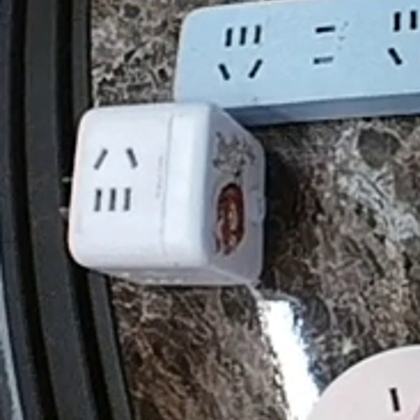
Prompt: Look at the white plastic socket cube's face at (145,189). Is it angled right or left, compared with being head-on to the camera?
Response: Left.

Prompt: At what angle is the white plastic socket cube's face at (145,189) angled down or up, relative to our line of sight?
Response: 17 deg up.

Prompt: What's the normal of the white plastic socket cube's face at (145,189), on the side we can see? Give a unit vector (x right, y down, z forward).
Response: x=-0.43, y=-0.23, z=-0.87

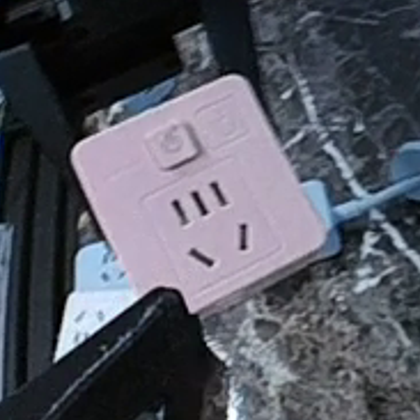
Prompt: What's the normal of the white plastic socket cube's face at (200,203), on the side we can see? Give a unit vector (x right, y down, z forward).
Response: x=-0.04, y=-0.16, z=-0.99

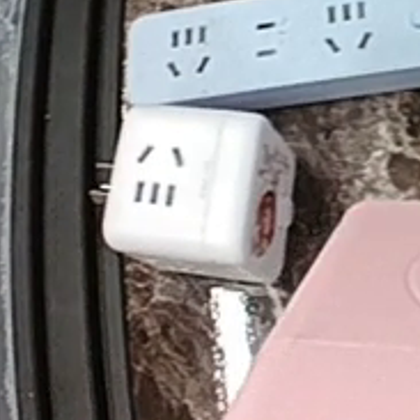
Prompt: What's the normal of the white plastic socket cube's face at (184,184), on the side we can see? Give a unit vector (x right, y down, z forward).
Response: x=-0.33, y=-0.24, z=-0.91

